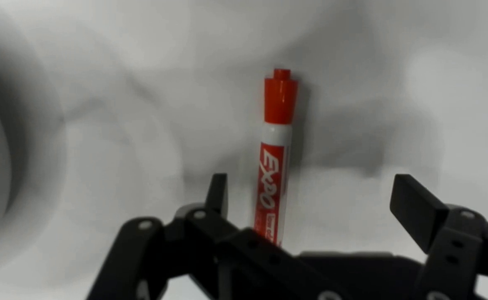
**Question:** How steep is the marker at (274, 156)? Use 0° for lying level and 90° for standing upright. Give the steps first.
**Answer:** Ends: lower (266, 244); upper (282, 69)
Axis, upper to lower (right, down, forward): x=-0.07, y=0.98, z=0.20
Up: x=0.01, y=0.26, z=-0.97
Result: 3 degrees

